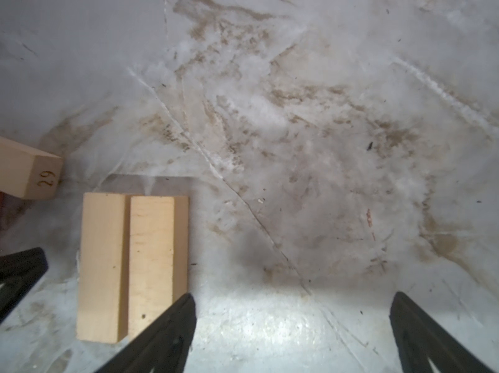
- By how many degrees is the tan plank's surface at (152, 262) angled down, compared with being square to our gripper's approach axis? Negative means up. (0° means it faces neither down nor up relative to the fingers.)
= -28
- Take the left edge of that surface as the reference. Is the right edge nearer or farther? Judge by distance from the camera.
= nearer
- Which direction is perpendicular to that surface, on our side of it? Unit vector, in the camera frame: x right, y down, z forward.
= [-0.29, -0.01, -0.96]
